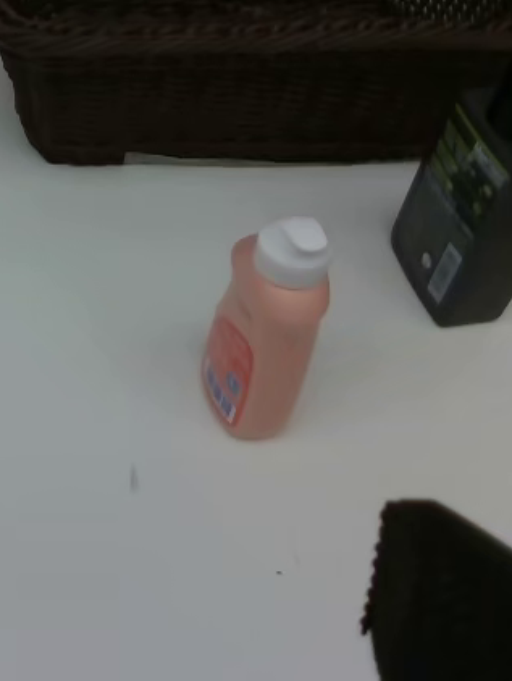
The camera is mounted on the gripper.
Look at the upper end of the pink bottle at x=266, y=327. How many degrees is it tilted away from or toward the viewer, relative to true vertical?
away by 6 degrees

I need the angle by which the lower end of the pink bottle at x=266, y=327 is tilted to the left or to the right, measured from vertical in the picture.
left by 13 degrees

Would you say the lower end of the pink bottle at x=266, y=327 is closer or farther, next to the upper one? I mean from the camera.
farther

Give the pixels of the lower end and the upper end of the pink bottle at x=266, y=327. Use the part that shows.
x=241, y=438 and x=291, y=215

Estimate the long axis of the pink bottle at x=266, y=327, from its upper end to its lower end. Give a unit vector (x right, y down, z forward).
(-0.16, 0.71, 0.69)

